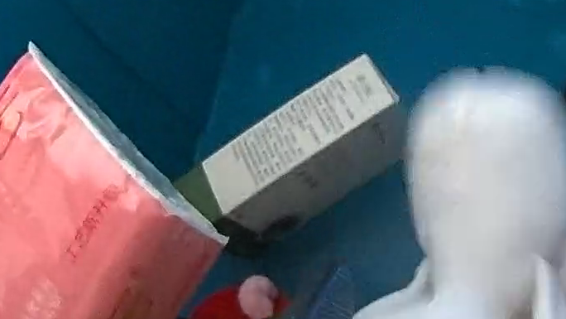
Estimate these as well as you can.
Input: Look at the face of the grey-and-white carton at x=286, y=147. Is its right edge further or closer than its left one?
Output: Closer.
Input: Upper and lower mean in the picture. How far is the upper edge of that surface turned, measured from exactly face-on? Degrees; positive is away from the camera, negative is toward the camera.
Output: 18
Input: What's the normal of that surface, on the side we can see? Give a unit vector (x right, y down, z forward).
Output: x=-0.37, y=-0.27, z=-0.89
